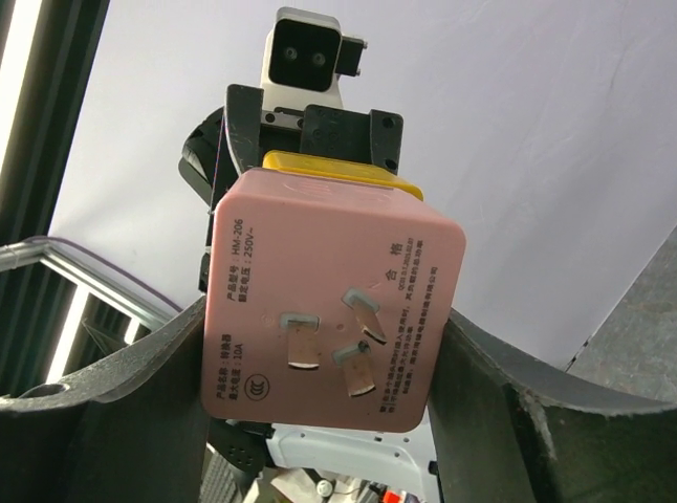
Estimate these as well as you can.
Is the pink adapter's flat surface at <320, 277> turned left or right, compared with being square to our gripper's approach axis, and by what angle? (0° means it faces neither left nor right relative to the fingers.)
5 degrees right
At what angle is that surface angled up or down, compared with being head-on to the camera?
18 degrees down
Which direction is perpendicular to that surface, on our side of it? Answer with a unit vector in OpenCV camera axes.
[0.10, 0.26, -0.96]
